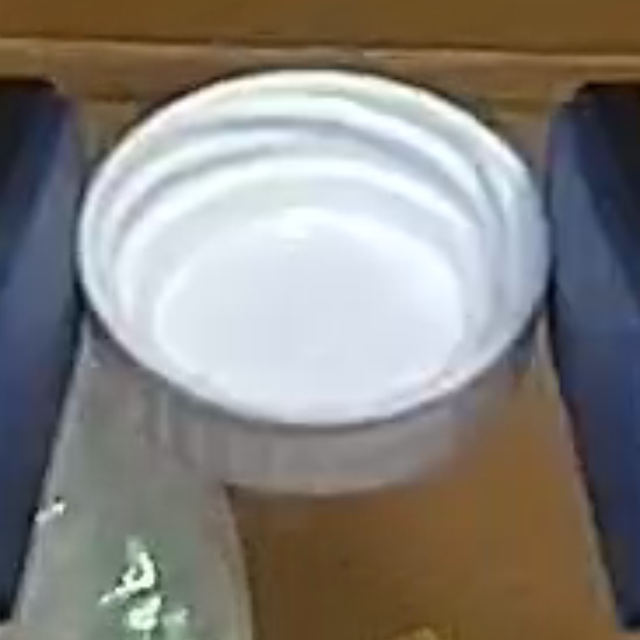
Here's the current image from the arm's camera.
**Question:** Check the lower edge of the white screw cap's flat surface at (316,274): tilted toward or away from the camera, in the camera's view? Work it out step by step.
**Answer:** Normal (right, down, forward): x=0.03, y=-0.34, z=-0.94
Result: toward

